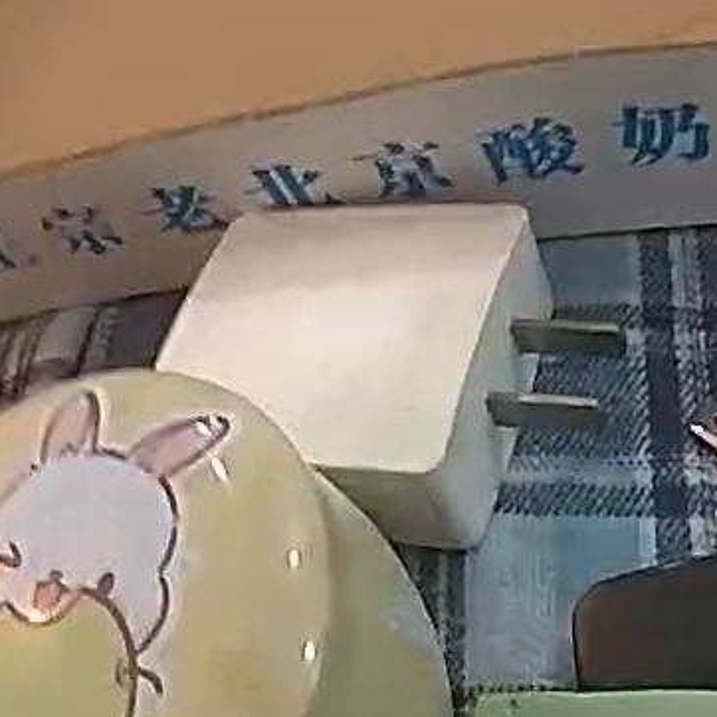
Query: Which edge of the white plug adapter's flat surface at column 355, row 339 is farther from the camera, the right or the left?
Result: Left.
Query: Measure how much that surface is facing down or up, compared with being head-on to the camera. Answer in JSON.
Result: {"direction": "up", "degrees": 40}
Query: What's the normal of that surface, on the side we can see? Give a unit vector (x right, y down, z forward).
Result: [-0.33, -0.60, -0.73]
